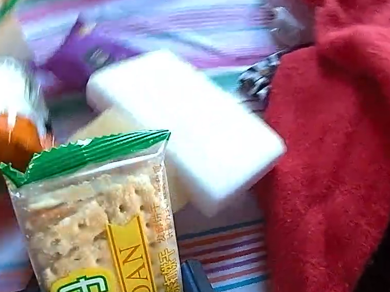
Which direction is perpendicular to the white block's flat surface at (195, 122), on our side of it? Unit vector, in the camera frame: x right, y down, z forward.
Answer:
[0.17, -0.51, -0.84]
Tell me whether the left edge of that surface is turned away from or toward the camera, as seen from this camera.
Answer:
Toward
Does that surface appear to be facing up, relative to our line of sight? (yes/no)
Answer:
Yes
